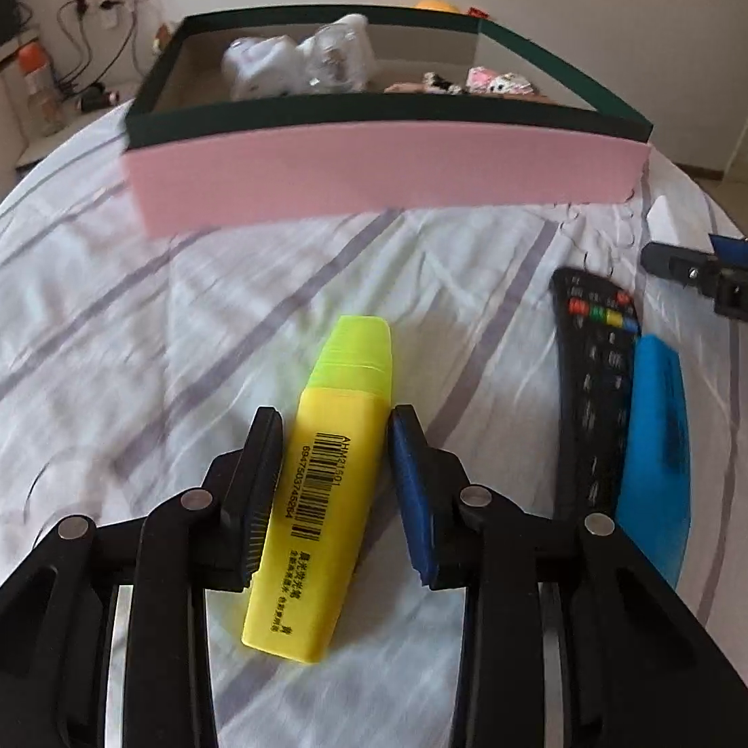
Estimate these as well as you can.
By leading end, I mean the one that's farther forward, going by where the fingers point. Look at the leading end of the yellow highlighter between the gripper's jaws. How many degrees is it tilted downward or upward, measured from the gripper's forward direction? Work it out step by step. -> Ends: upper (362, 314); lower (281, 657)
Axis, lower to upper (right, down, forward): [0.16, -0.87, 0.46]
Fingers: [-0.11, -0.40, 0.91]
Result: 40° upward
